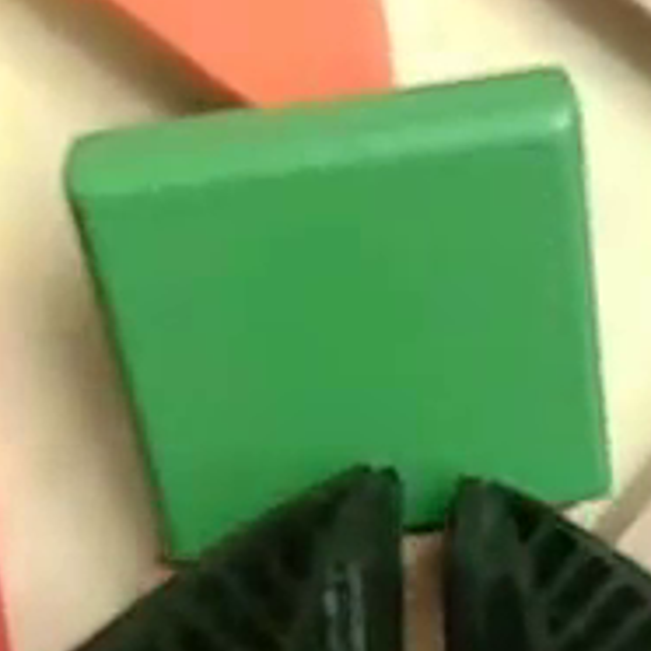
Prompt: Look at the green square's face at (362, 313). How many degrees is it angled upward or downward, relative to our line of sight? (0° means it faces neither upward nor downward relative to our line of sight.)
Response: downward by 34 degrees

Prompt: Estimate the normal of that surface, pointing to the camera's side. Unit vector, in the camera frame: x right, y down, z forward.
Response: x=-0.04, y=0.56, z=-0.83

